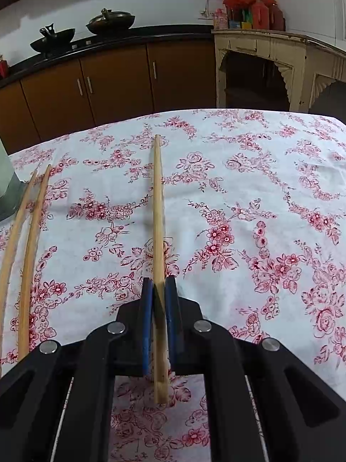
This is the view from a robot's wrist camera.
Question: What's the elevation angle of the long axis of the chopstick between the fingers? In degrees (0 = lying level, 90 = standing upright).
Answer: 1 degree.

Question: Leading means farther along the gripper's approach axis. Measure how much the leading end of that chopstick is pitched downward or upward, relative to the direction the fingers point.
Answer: Up by 35 degrees.

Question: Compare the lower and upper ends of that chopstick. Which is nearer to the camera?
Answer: Lower.

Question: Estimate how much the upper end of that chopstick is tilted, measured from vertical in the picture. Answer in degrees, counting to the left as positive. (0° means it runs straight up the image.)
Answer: 1

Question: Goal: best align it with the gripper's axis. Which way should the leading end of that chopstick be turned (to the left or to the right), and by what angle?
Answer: Turn it right by 1 degree.

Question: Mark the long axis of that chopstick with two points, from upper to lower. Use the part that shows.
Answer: (157, 134) and (161, 403)

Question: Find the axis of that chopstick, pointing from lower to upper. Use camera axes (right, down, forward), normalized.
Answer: (-0.05, -0.77, 0.63)

